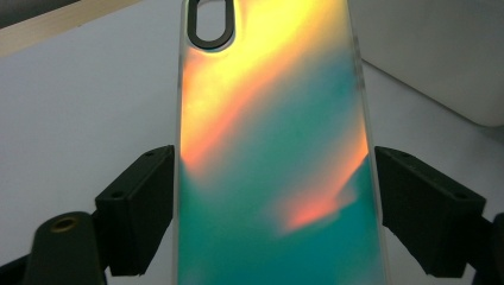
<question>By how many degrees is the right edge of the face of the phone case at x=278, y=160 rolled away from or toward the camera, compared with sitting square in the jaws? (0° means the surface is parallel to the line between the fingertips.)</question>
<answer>Away by 1°.</answer>
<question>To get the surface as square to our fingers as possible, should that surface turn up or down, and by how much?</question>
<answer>Turn it down by 26°.</answer>
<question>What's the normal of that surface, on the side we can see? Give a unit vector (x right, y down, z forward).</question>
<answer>(0.01, -0.15, -0.99)</answer>
